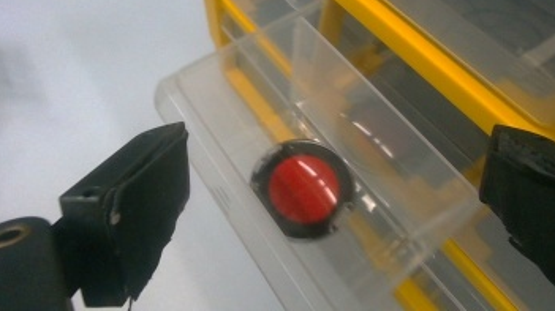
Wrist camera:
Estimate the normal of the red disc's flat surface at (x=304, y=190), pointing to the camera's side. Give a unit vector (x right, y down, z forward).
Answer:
x=-0.07, y=-0.37, z=-0.92
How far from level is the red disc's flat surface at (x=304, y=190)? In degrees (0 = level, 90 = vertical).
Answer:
7 deg
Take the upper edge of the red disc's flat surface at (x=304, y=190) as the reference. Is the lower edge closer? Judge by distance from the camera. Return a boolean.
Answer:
true
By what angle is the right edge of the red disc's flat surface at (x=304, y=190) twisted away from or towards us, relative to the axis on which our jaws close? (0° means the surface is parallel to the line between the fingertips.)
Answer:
1 deg towards
